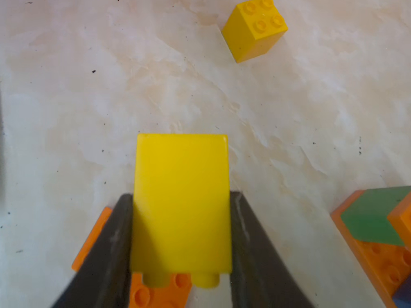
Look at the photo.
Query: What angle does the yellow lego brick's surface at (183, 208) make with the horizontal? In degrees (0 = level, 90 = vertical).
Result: 10 degrees.
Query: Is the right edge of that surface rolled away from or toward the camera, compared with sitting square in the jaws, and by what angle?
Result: 3 degrees away.
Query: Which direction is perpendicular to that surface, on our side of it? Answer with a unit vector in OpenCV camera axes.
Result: x=0.15, y=-0.06, z=-0.99
